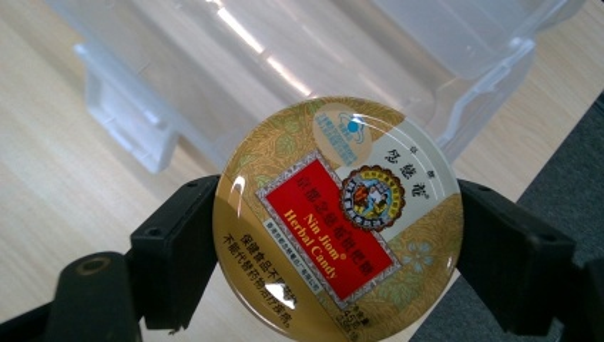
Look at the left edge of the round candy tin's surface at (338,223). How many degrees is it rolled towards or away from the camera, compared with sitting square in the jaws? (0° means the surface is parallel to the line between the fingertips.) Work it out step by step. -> Normal (right, down, forward): (0.01, 0.00, -1.00)
Line between the fingertips: (1.00, 0.01, 0.01)
Result: 0 degrees.
